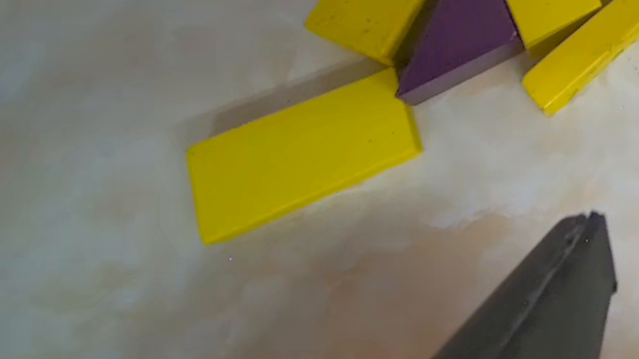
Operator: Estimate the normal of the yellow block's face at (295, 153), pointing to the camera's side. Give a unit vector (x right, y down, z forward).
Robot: x=-0.27, y=-0.02, z=-0.96
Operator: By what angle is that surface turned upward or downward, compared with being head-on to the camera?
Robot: 3° up
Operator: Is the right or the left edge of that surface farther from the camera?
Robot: left
